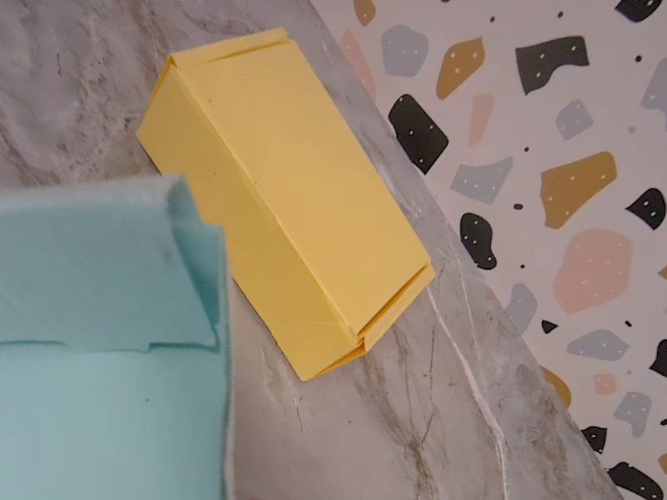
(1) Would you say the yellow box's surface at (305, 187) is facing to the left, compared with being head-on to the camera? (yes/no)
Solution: No.
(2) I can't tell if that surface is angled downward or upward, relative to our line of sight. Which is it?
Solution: Up.
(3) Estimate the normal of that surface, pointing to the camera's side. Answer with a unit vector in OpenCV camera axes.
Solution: x=0.66, y=-0.51, z=-0.55
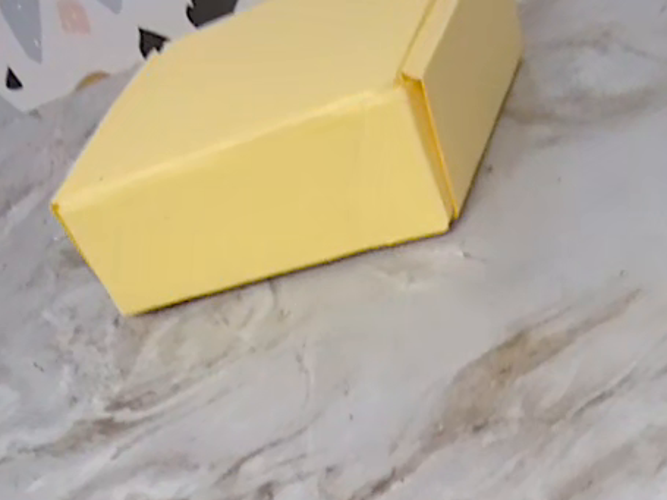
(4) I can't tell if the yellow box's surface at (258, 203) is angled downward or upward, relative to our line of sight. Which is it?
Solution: Down.
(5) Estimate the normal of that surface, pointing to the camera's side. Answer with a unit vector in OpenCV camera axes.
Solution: x=-0.35, y=0.49, z=-0.79
